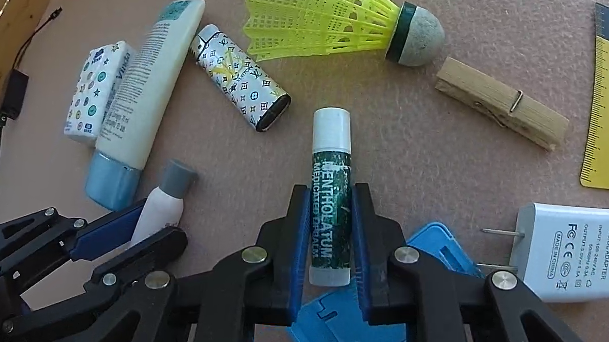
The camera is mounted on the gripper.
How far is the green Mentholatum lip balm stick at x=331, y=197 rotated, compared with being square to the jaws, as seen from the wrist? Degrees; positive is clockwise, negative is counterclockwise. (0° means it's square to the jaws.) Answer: 0
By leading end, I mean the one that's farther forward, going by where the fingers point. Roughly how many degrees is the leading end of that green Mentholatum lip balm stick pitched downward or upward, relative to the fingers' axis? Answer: 55° up
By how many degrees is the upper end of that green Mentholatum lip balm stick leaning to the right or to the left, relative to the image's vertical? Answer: 0°
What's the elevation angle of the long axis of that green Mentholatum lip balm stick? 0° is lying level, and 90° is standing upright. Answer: 1°
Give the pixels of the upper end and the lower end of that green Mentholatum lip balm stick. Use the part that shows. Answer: x=331, y=107 and x=331, y=287
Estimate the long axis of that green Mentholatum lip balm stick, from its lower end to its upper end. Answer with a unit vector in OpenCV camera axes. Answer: x=0.02, y=-0.99, z=0.17
